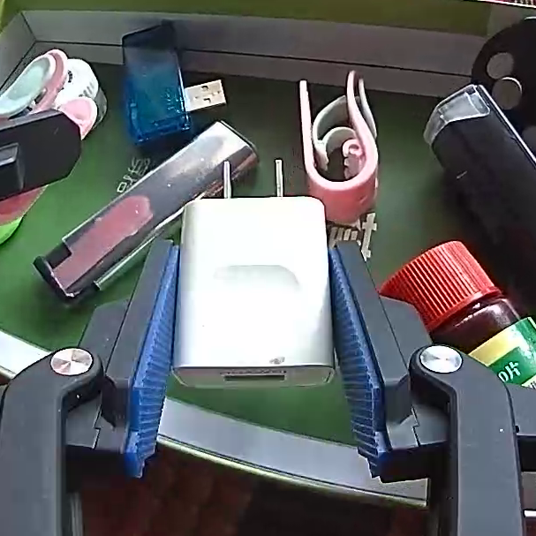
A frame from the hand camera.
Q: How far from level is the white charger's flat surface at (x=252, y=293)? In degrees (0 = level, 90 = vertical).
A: 7°
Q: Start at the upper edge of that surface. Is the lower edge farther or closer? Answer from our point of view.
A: Closer
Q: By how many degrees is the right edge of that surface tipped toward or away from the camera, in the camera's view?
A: 4° toward
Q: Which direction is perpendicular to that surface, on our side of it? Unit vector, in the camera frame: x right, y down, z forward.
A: x=-0.04, y=-0.36, z=-0.93
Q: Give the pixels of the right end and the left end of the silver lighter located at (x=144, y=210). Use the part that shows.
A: (x=236, y=127) and (x=53, y=292)
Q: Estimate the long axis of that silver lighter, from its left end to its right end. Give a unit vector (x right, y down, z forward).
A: x=0.68, y=-0.70, z=0.20
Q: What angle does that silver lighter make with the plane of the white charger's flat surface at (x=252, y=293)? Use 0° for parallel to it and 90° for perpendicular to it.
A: 2°
